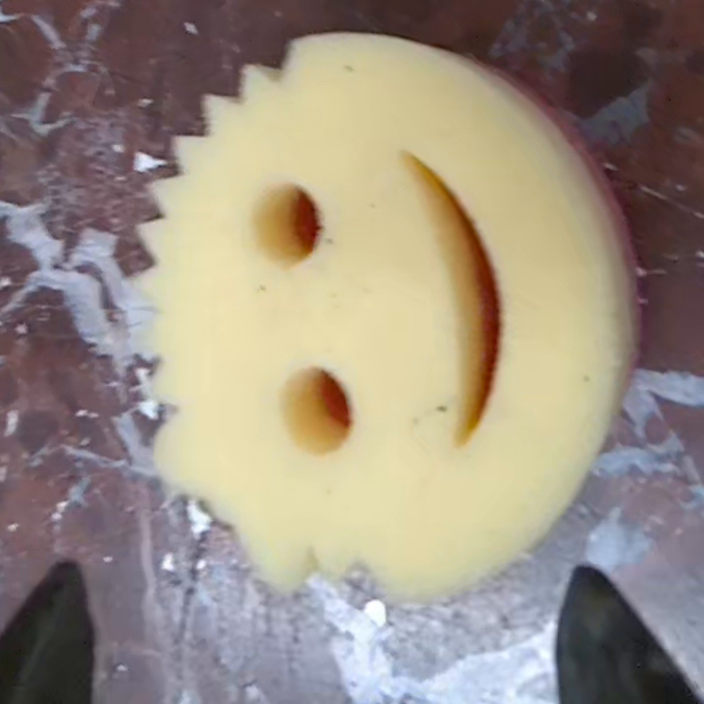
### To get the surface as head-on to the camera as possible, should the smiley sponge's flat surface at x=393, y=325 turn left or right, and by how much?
Turn it right by 22°

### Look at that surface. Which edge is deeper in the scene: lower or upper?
The lower edge

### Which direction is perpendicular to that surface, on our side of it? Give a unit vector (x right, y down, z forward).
[-0.42, 0.18, -0.89]

